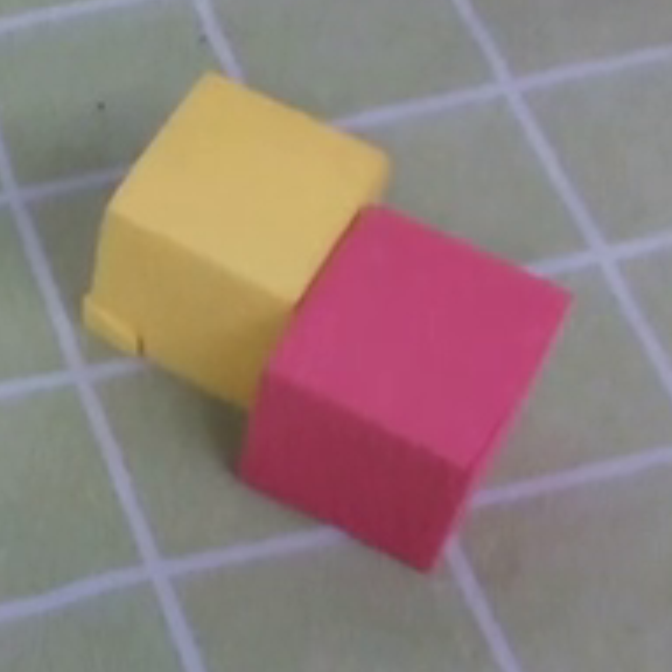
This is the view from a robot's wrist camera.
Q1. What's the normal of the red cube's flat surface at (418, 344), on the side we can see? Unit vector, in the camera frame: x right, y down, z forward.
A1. (0.16, -0.52, -0.84)

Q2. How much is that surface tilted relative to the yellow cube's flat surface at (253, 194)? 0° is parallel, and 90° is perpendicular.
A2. 1°

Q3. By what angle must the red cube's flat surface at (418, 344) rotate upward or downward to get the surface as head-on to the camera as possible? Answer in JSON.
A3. {"turn": "down", "degrees": 32}

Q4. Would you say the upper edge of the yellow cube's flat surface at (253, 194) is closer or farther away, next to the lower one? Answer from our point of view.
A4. farther away

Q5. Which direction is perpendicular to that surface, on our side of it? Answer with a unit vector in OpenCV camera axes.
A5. (0.14, -0.52, -0.84)

